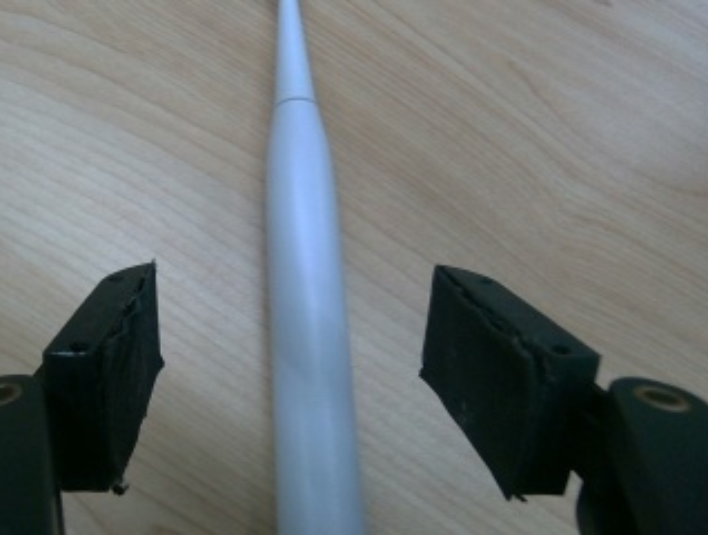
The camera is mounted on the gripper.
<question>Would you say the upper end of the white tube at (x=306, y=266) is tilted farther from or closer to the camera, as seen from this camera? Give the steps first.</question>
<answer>Ends: upper (x=289, y=0); lower (x=323, y=534)
Axis, lower to upper (right, down, forward): [-0.09, -0.96, 0.27]
Result: Farther.</answer>
